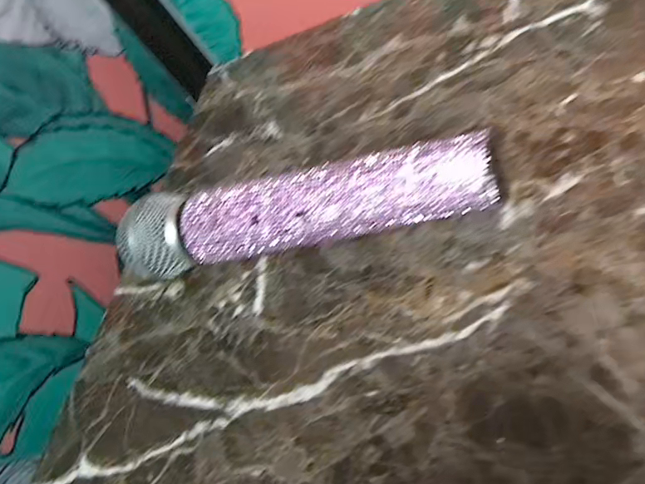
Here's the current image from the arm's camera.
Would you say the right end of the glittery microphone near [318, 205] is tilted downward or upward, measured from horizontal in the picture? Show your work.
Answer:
Ends: right [497, 165]; left [118, 251]
Result: Up
